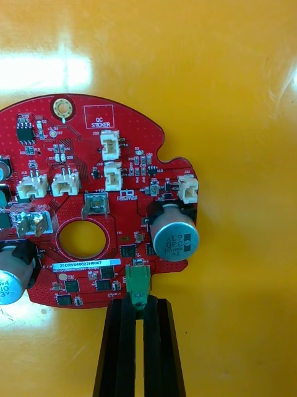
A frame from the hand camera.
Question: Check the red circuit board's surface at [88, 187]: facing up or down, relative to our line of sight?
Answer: down

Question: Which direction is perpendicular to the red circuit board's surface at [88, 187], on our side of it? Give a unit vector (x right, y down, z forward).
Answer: [0.10, 0.33, -0.94]

